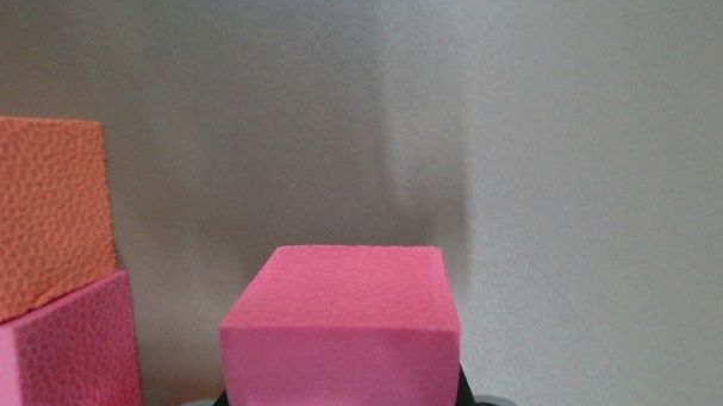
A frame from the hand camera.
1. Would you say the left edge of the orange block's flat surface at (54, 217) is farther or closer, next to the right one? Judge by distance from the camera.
closer
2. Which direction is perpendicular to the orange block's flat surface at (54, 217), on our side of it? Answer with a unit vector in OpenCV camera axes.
x=1.00, y=-0.07, z=-0.04
